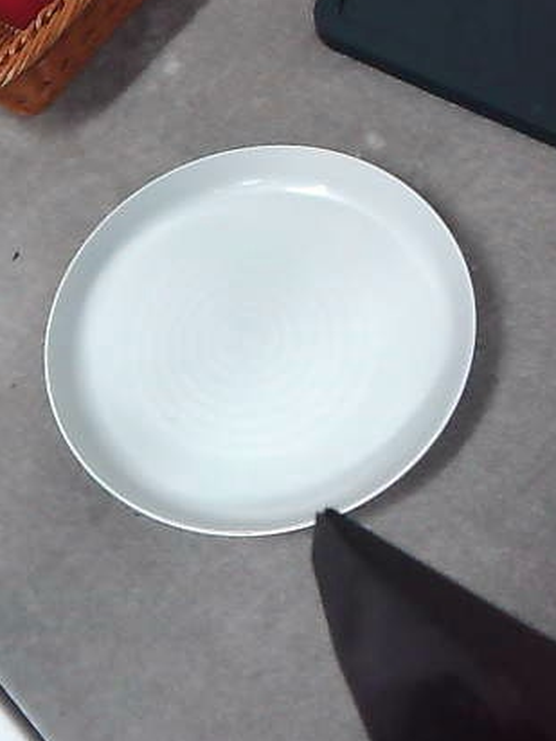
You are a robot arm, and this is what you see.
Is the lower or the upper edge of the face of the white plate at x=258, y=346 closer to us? the lower edge
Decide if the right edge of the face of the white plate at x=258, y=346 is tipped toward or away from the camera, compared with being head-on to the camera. toward the camera
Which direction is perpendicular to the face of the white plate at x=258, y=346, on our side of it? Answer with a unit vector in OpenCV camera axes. [-0.16, -0.35, -0.92]
